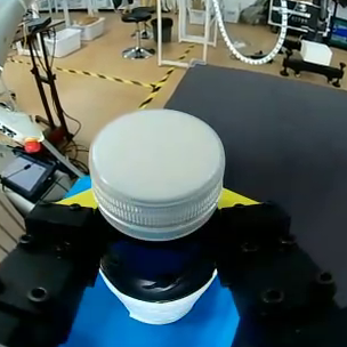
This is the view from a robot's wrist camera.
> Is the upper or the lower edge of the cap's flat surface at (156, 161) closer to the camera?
The lower edge.
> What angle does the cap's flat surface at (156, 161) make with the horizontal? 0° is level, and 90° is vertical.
8 deg.
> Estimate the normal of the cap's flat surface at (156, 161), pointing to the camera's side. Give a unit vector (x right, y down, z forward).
x=0.02, y=-0.52, z=-0.85
